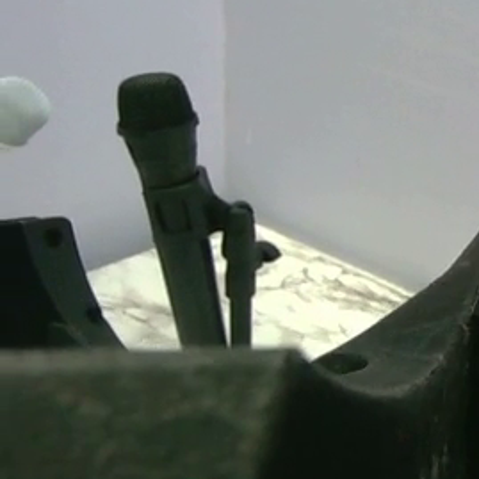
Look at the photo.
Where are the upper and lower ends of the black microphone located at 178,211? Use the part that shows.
151,73 and 205,350
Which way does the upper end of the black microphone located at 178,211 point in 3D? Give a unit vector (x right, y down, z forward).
x=-0.15, y=-0.88, z=-0.45
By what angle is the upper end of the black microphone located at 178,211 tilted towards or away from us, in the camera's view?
25 deg towards us.
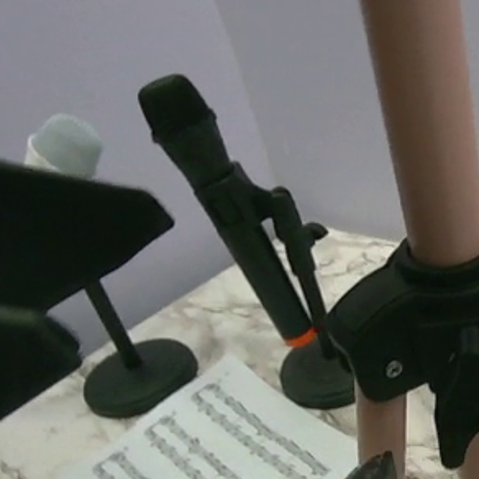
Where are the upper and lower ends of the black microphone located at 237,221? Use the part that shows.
160,78 and 304,344
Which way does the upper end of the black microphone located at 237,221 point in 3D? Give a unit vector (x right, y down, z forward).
x=-0.42, y=-0.82, z=-0.38
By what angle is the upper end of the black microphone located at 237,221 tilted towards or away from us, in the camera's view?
22 deg towards us.
